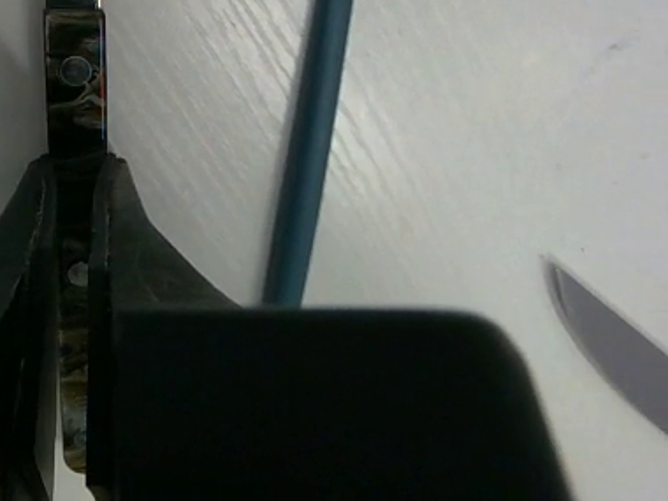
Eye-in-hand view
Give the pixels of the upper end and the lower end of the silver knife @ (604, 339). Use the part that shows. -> (551, 260) and (667, 431)
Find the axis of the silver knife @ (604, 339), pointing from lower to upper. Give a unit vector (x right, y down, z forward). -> [-0.48, -0.59, -0.65]
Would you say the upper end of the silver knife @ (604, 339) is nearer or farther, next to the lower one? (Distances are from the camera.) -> Nearer
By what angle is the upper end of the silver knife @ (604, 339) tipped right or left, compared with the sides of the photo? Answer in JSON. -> {"direction": "left", "degrees": 34}
